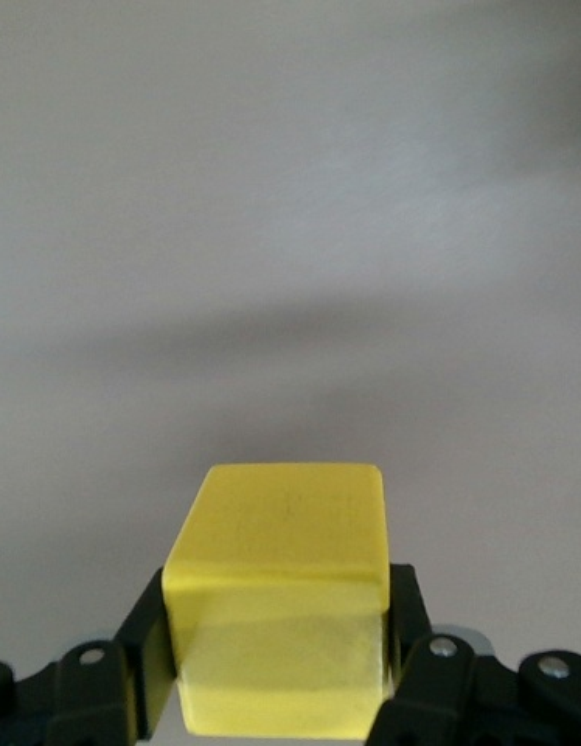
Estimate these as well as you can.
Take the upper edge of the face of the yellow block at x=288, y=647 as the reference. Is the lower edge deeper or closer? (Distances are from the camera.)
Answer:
Deeper
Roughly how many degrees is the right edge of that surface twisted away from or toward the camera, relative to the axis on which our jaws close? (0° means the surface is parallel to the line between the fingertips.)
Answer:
Toward the camera by 3 degrees
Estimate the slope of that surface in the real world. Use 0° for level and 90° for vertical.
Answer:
6 degrees
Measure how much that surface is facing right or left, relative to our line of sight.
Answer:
Left by 7 degrees
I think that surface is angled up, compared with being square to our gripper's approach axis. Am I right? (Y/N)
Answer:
N
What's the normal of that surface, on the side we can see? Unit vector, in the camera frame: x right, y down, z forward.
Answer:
[-0.10, 0.29, -0.95]
